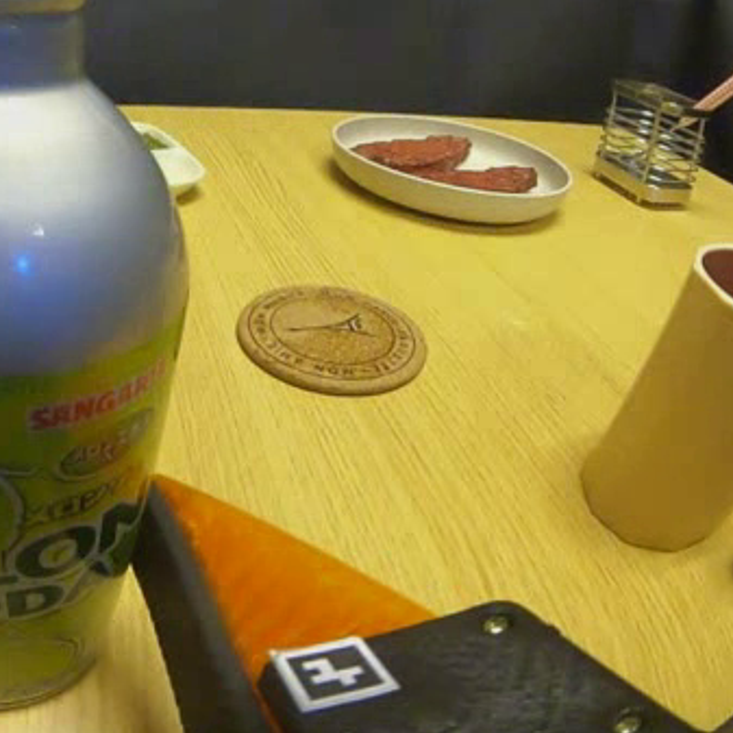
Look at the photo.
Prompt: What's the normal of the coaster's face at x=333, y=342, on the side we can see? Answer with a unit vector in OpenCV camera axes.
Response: x=0.20, y=-0.76, z=-0.61

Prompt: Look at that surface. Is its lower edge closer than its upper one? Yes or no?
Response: yes

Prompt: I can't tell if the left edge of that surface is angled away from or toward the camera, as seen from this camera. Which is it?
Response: toward

